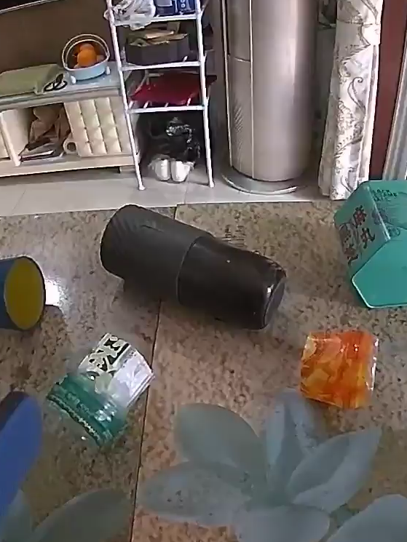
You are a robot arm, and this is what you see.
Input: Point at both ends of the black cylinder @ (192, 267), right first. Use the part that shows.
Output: (279, 303) and (105, 230)
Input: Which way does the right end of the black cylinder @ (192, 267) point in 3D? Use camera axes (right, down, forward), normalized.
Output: x=0.88, y=0.37, z=-0.31
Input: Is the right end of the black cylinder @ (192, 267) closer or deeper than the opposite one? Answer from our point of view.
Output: closer
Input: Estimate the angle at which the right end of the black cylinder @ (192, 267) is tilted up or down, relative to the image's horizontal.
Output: down by 23 degrees
